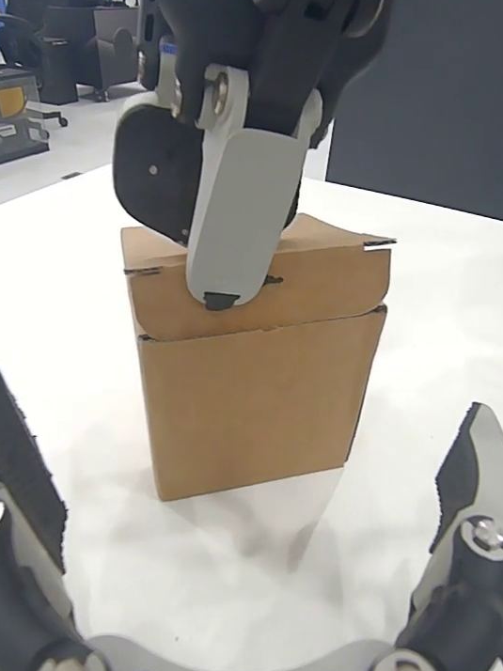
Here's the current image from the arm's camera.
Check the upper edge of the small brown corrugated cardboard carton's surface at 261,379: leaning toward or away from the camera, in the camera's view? Toward the camera
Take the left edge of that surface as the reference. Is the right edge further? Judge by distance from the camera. Yes
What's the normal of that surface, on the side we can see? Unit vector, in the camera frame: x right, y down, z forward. [0.24, 0.51, -0.82]
